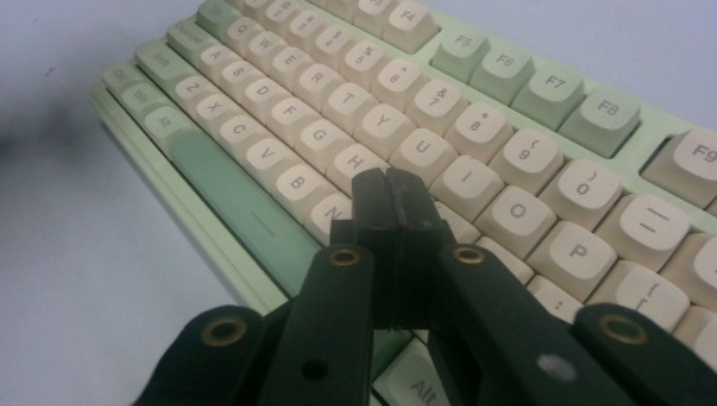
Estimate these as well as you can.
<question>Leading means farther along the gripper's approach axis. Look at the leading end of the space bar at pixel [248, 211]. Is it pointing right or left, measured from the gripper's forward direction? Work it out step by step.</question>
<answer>Ends: upper [180, 137]; lower [311, 279]
Axis, lower to upper (right, down, forward): x=-0.68, y=-0.58, z=0.45
Fingers: x=-0.01, y=-0.31, z=0.95
Result: left</answer>
